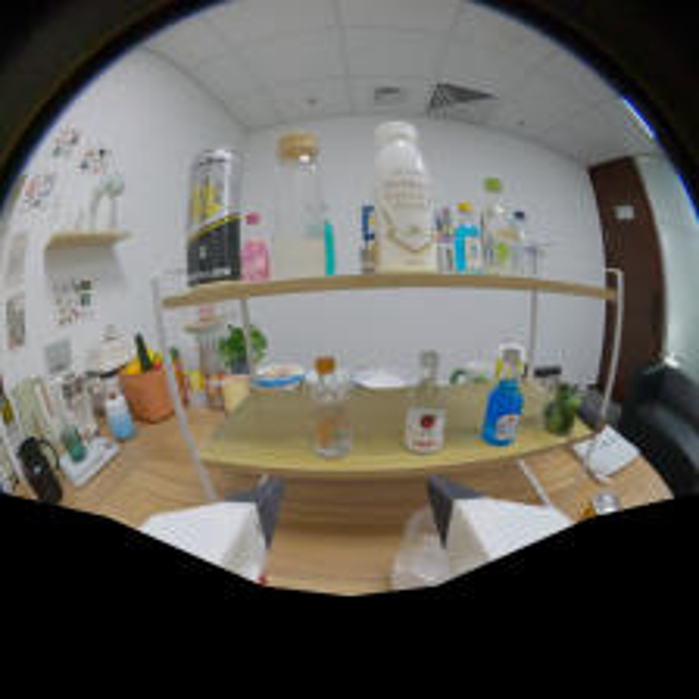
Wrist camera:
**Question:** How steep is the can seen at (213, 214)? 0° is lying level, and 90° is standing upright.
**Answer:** 89°

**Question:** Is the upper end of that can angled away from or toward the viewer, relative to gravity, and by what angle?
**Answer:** 0°

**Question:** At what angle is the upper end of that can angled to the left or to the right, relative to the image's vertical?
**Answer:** To the right by 2°

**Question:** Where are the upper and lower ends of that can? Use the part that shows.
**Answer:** (219, 148) and (215, 282)

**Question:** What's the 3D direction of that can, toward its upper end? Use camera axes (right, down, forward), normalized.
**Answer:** x=-0.04, y=-0.97, z=-0.24

